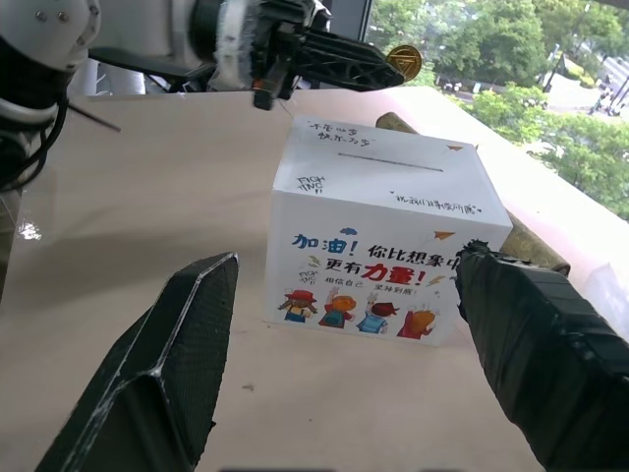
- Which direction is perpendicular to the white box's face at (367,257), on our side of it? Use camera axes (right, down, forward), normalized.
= (-0.07, 0.60, -0.80)
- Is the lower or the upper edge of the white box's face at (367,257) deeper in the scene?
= lower
